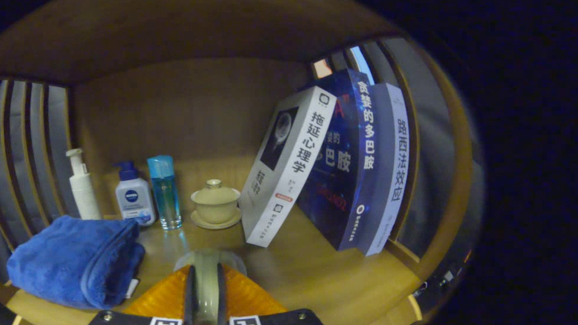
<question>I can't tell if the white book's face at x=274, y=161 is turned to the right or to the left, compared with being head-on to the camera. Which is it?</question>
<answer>left</answer>
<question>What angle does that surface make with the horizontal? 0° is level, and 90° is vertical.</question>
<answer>67°</answer>
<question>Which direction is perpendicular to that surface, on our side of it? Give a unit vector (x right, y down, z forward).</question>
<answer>(-0.85, -0.35, -0.39)</answer>
